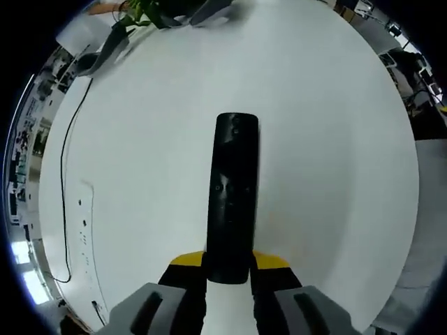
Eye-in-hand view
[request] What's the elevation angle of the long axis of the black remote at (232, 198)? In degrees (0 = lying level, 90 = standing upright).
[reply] 1 degree
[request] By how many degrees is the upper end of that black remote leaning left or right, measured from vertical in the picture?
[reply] 4 degrees right
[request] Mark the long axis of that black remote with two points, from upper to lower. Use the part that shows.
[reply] (238, 112) and (225, 283)
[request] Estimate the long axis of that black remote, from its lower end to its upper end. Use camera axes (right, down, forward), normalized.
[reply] [0.08, -0.98, 0.16]
